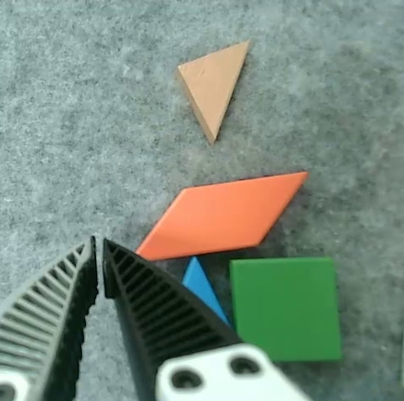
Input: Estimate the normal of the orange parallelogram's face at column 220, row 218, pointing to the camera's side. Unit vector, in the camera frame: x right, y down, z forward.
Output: [0.09, -0.30, -0.95]
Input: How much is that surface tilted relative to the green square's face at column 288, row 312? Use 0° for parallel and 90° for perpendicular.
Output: 7°
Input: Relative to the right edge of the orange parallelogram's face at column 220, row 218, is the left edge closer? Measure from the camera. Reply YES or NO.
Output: YES
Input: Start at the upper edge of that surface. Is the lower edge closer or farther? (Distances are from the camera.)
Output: Closer
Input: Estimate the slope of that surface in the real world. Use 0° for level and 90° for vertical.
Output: 8°
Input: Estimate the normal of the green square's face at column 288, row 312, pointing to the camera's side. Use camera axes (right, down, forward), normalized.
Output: [0.11, -0.18, -0.98]
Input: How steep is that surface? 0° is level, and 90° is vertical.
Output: 1°
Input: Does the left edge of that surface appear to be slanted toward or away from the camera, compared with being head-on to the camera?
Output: Toward the camera
